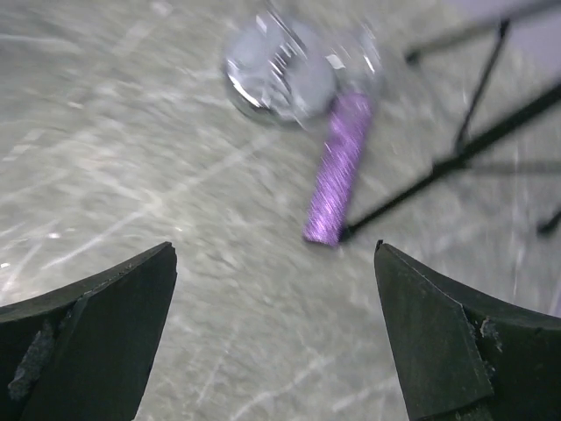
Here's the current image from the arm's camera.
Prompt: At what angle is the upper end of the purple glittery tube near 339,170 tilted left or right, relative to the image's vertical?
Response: 16° right.

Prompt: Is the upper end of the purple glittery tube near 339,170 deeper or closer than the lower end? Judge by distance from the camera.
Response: Deeper.

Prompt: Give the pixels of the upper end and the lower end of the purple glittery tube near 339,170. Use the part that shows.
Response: 360,93 and 318,243

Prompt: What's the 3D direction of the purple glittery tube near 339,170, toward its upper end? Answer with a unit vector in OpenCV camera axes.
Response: (0.30, -0.92, 0.26)

